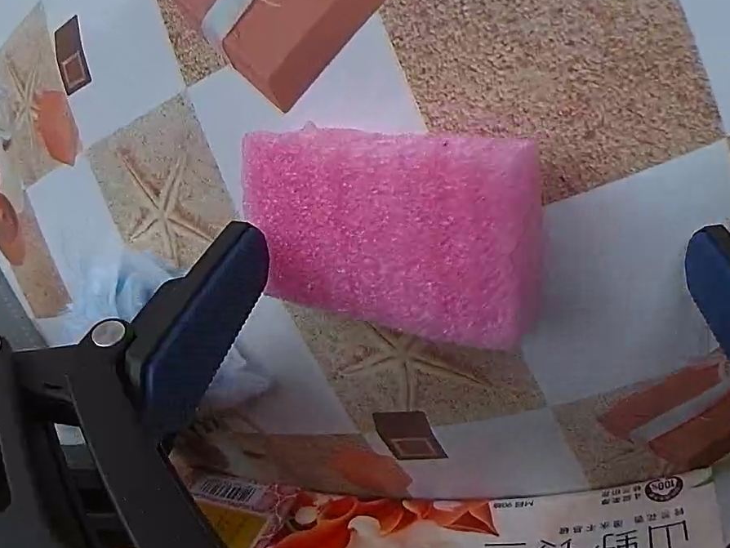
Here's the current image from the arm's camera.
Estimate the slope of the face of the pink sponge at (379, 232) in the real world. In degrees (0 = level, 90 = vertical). 9°
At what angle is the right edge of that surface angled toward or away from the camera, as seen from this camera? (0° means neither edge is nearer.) 29° toward
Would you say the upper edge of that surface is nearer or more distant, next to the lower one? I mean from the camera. Nearer
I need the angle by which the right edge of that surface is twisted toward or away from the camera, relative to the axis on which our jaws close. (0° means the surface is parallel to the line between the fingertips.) 17° toward
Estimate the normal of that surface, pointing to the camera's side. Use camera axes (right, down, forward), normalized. x=-0.48, y=0.36, z=-0.80
